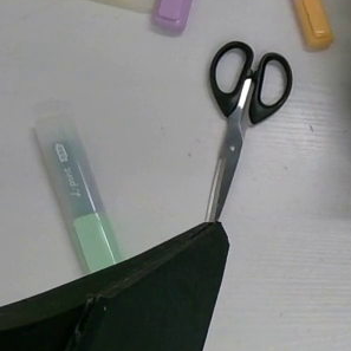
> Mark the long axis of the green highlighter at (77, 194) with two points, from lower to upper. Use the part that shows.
(101, 269) and (52, 115)
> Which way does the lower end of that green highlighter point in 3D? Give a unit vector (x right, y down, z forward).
(0.29, 0.93, -0.23)
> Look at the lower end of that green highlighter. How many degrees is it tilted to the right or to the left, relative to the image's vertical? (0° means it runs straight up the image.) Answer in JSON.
{"direction": "right", "degrees": 18}
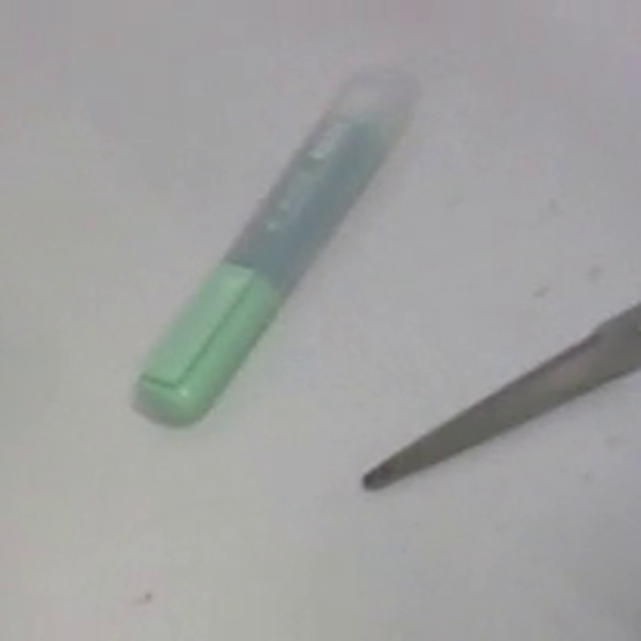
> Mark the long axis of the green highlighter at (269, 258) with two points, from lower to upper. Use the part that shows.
(154, 420) and (401, 72)
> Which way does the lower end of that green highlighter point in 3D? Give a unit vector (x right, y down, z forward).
(-0.50, 0.75, -0.44)
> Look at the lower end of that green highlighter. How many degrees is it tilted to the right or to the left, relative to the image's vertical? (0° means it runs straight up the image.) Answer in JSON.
{"direction": "left", "degrees": 35}
